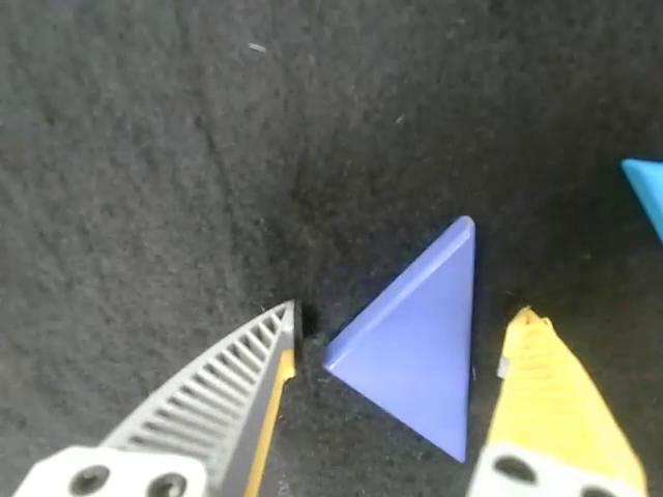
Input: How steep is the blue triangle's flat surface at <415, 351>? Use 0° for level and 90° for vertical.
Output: 4°
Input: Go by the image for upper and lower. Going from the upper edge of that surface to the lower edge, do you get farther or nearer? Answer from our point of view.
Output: farther
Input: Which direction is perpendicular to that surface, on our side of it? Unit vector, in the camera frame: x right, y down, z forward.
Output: x=0.04, y=0.37, z=-0.93
